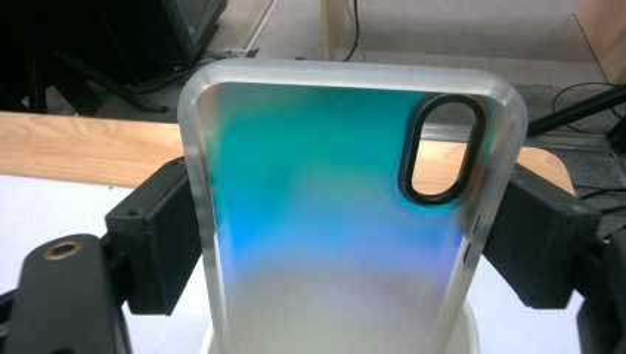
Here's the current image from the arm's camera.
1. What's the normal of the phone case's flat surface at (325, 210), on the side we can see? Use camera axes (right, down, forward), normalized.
[-0.03, 0.43, -0.90]
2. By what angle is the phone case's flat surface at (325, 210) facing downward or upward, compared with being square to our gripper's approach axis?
7° down
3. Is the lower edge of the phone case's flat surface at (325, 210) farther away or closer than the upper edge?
farther away
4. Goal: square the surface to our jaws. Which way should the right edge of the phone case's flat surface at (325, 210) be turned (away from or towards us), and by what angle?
turn it 2° away from us
